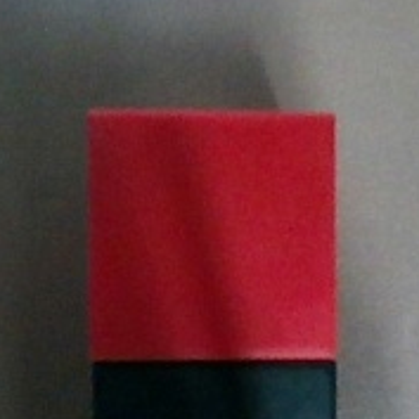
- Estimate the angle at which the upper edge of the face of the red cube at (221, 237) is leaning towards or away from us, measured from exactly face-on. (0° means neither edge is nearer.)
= 7° away from us
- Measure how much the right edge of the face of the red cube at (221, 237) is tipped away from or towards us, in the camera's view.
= 2° away from us
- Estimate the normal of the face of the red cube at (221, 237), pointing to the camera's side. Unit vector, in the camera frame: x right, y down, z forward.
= x=0.02, y=-0.15, z=-0.99
